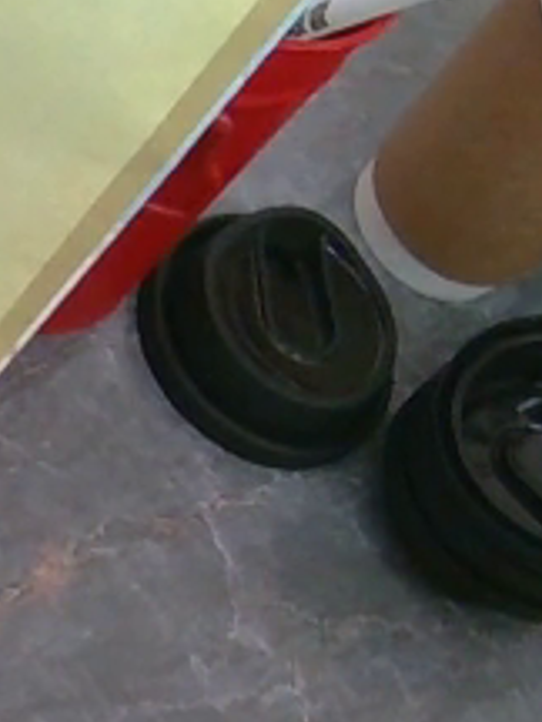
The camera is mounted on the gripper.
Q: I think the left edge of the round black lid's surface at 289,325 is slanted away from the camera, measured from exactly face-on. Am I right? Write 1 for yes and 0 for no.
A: 0
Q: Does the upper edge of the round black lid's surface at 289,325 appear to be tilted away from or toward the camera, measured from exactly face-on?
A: Away.
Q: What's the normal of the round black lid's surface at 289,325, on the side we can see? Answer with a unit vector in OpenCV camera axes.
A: [0.57, -0.50, -0.65]
